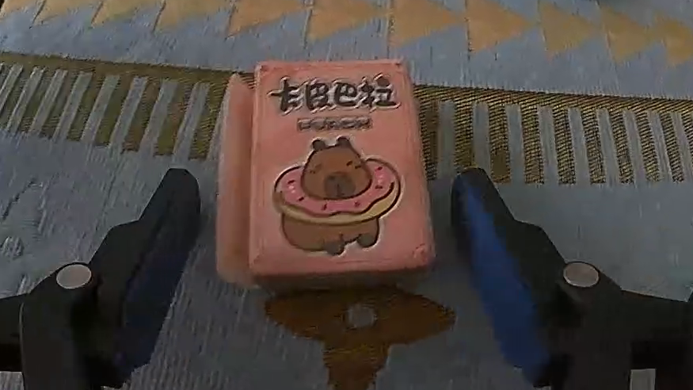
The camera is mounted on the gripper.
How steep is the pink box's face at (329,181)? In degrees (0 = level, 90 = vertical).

1°.

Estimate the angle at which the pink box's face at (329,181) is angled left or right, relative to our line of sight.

Left by 1°.

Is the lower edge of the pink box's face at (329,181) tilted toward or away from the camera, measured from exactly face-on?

Toward.

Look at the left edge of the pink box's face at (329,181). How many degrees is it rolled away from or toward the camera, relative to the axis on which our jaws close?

Away by 2°.

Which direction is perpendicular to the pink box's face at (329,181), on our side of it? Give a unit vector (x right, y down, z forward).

(0.01, -0.34, -0.94)

